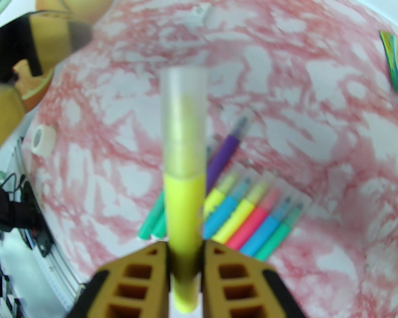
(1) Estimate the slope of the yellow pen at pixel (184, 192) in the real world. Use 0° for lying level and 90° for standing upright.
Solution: 28°
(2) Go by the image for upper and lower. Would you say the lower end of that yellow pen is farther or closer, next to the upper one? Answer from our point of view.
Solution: farther
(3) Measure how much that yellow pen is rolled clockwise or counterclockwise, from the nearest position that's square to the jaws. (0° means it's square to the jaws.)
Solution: 0°
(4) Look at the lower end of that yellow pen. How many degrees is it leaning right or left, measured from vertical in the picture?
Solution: 0°
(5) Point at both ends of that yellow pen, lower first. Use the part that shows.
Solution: (185, 312) and (184, 66)
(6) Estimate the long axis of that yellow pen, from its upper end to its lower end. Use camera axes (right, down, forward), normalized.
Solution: [-0.01, 0.96, 0.30]
